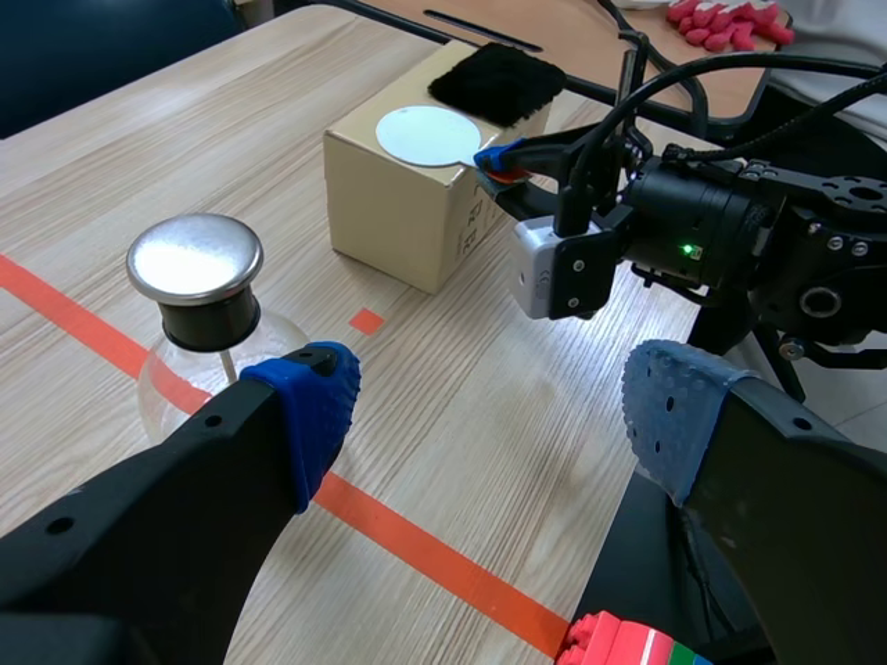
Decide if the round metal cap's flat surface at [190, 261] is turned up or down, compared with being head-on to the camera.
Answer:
Up
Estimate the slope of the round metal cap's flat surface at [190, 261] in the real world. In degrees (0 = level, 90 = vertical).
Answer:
4°
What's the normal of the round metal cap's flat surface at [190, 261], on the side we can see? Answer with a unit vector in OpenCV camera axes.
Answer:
[0.15, -0.61, -0.78]
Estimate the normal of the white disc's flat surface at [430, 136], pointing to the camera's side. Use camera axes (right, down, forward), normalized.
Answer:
[0.07, -0.60, -0.80]
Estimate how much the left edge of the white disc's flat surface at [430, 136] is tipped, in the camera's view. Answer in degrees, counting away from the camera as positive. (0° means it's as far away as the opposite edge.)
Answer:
-6
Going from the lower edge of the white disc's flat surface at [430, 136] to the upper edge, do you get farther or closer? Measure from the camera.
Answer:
Farther
